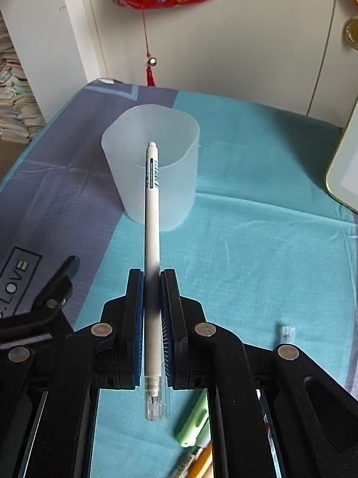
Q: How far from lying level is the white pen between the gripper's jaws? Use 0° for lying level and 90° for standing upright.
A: 5°
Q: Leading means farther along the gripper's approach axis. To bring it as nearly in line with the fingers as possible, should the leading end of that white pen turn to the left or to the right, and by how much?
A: Turn it 1° to the right
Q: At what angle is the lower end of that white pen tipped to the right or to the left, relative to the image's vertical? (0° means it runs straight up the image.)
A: 1° to the right
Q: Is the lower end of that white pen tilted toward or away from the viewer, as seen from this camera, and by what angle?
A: 30° toward the viewer
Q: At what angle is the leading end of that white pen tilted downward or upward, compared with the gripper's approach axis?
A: 37° upward
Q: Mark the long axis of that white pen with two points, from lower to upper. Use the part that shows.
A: 154,420 and 150,142
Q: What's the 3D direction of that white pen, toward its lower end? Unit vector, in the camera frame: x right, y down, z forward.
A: x=0.07, y=0.85, z=-0.52
